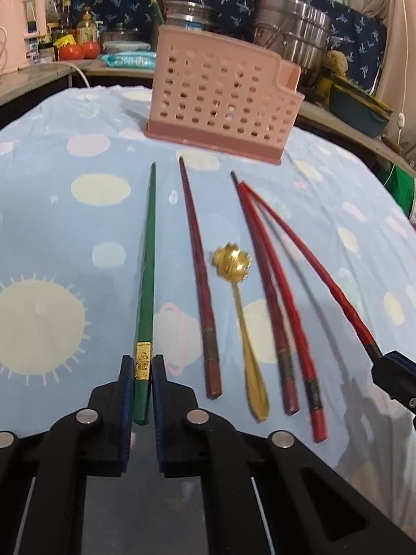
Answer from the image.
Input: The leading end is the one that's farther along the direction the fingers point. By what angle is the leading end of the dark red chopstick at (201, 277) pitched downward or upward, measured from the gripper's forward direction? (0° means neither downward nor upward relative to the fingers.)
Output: up by 40 deg
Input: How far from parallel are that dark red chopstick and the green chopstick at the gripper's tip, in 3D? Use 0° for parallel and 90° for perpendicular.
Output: 7 deg
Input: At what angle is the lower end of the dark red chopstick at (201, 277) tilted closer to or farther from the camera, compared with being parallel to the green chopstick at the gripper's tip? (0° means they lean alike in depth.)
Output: farther by 7 deg
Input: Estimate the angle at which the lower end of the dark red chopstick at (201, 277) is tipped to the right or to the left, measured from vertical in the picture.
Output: right by 8 deg
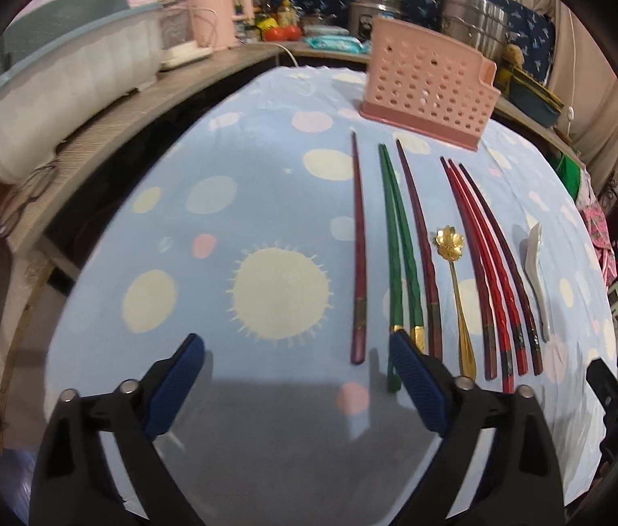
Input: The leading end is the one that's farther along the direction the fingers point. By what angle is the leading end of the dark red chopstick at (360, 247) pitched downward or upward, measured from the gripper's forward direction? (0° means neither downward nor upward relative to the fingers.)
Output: up by 44 deg
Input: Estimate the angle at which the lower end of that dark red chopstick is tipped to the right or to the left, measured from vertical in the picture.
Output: right by 1 deg
